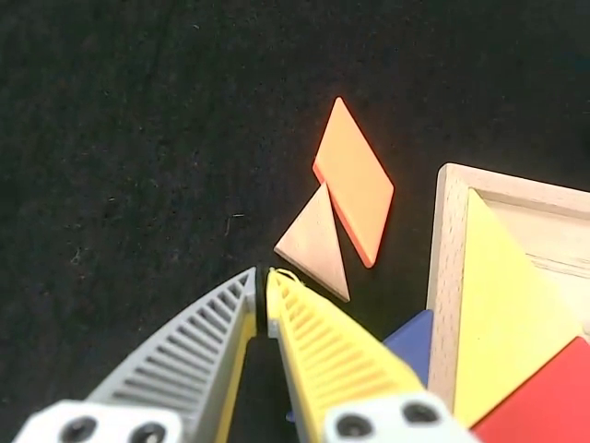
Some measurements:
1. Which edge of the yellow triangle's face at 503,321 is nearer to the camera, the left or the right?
left
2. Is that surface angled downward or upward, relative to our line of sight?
up
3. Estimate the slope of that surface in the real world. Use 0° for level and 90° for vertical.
1 degree
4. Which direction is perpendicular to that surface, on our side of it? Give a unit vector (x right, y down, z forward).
(0.13, -0.32, -0.94)
